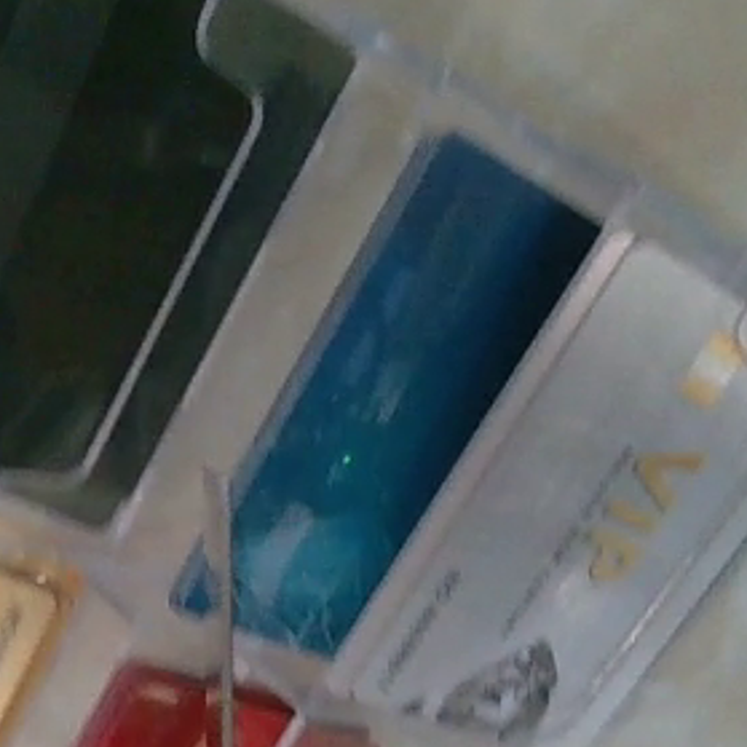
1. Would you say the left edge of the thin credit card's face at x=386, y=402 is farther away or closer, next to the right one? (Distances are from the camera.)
closer
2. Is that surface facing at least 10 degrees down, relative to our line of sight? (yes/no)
yes
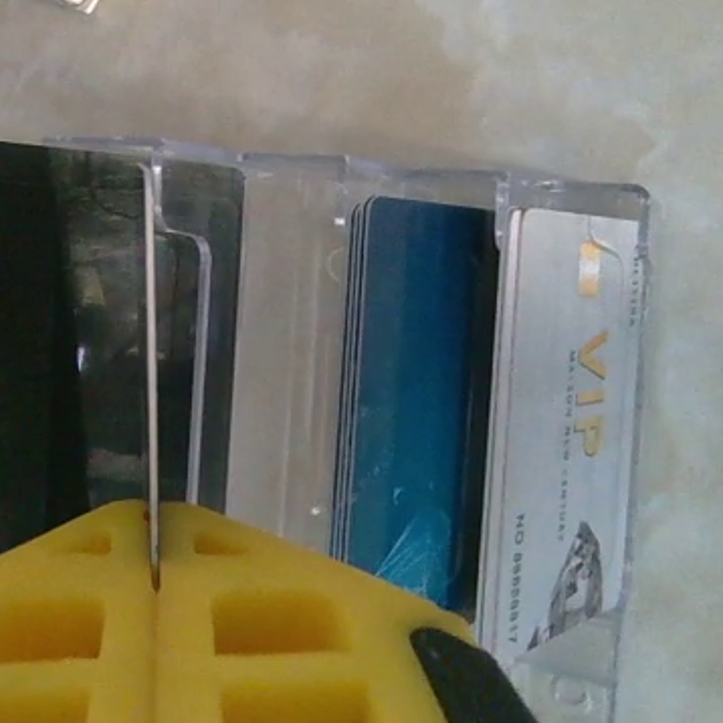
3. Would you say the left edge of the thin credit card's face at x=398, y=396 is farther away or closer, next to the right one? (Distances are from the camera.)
closer
